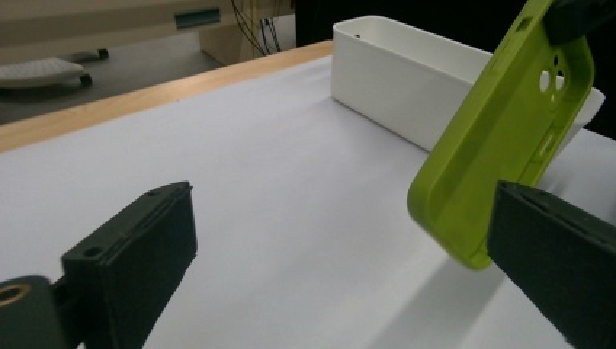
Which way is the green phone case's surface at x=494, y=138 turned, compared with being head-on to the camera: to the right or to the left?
Right

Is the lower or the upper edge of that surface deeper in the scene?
Lower

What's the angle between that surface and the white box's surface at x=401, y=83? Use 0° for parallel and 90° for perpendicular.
85 degrees

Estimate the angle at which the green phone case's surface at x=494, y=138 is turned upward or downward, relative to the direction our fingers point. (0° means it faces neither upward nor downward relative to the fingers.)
3 degrees up

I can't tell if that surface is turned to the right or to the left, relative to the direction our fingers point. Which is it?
Right

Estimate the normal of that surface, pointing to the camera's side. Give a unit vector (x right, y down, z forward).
[0.57, 0.21, -0.79]

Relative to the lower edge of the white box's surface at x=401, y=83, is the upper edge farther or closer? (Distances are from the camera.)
Closer

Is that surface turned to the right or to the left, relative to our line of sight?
Left

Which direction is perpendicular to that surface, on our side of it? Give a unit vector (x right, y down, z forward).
[-0.72, 0.46, -0.51]

